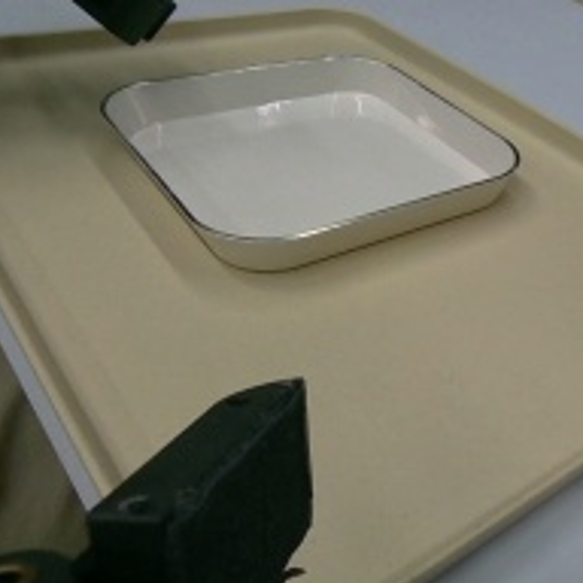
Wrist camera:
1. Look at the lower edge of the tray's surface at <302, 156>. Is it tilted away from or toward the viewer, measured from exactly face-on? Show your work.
Normal (right, down, forward): x=-0.08, y=-0.77, z=-0.63
Result: Toward the viewer.
